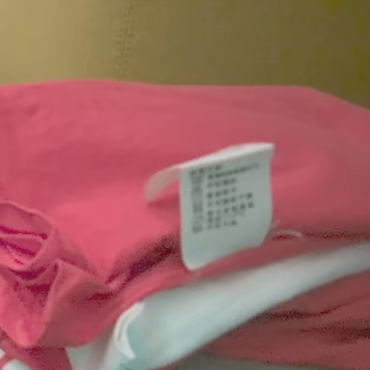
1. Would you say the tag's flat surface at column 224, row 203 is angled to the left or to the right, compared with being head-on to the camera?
to the right
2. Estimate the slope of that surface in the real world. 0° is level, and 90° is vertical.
75 deg
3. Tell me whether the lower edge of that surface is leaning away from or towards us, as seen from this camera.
away from us
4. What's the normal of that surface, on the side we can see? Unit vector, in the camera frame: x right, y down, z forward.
[0.51, 0.24, -0.83]
